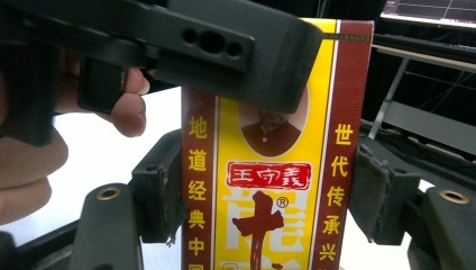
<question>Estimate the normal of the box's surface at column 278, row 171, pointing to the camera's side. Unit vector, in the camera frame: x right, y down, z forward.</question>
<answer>x=0.02, y=0.18, z=-0.98</answer>
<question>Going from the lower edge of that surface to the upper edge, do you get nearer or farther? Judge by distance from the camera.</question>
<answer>nearer</answer>
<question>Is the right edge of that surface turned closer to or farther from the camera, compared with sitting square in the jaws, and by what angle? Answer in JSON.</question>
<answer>{"direction": "farther", "degrees": 1}</answer>
